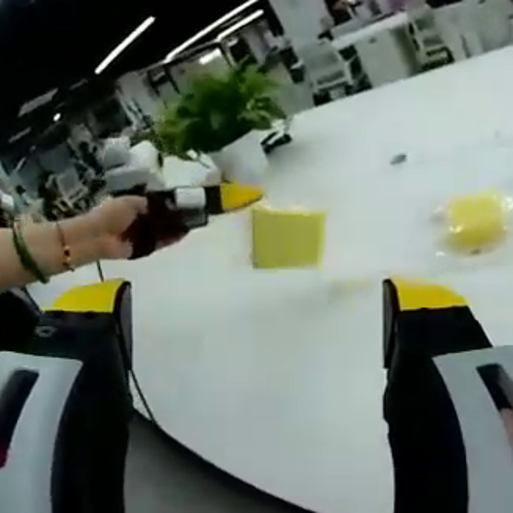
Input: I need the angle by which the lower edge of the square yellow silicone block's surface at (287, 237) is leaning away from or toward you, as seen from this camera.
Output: away from me by 8°
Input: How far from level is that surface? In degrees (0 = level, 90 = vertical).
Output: 70°
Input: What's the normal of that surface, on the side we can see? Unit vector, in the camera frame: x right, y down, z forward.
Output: [0.05, 0.19, -0.98]
